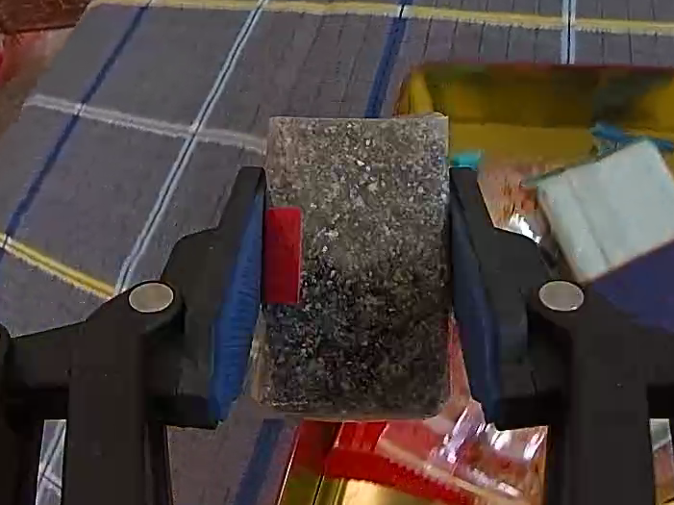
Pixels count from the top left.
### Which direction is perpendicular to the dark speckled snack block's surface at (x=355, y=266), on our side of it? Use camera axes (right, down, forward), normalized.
[-0.10, 0.01, -0.99]

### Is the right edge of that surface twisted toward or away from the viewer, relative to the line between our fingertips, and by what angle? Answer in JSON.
{"direction": "toward", "degrees": 5}

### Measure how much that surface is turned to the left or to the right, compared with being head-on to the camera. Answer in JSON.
{"direction": "left", "degrees": 4}

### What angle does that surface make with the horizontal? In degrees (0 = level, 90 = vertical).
26 degrees

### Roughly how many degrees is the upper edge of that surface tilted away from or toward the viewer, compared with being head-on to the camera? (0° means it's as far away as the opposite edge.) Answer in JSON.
{"direction": "toward", "degrees": 2}

